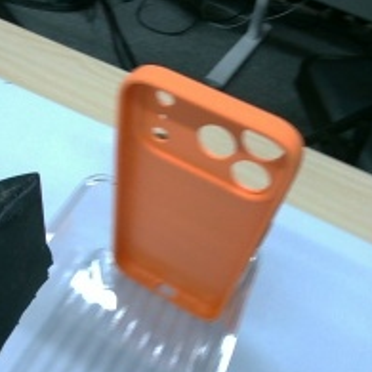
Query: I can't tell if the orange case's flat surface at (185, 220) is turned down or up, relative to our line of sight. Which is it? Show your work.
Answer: Normal (right, down, forward): [-0.44, 0.62, -0.65]
Result: Down.
